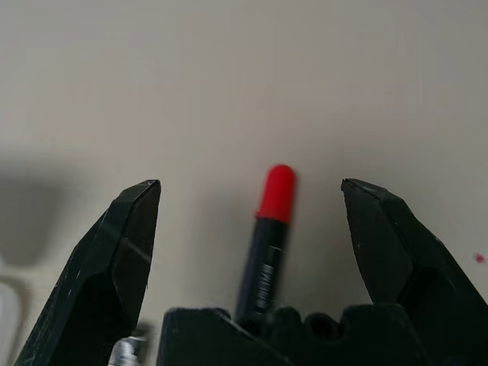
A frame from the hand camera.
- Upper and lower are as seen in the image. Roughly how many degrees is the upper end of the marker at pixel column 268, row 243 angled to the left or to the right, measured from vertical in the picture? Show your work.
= Ends: upper column 285, row 165; lower column 249, row 327
Result: 13 deg right
